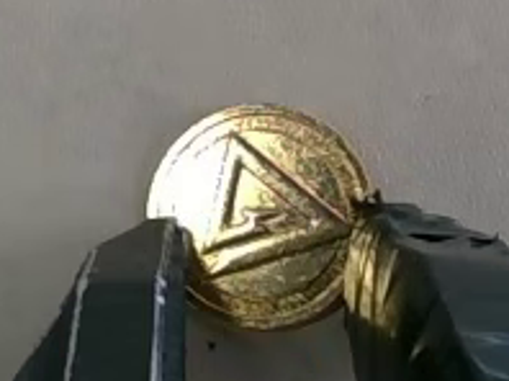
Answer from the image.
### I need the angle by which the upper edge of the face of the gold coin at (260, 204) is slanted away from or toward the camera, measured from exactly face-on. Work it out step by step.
Normal (right, down, forward): x=0.02, y=-0.04, z=-1.00
Result: 2 degrees away

